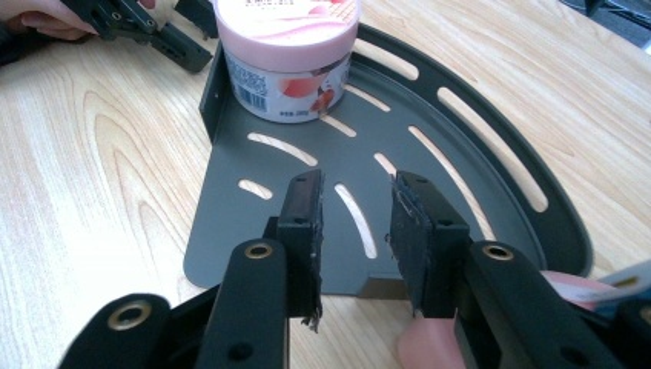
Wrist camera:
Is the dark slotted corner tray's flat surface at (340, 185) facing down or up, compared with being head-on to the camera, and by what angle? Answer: 30 deg up
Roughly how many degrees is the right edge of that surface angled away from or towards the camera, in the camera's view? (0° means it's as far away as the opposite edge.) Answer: 7 deg away
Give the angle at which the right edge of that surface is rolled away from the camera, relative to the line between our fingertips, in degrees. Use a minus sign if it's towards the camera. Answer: 3
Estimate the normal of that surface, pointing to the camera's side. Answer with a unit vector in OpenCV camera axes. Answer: [0.06, -0.51, -0.86]
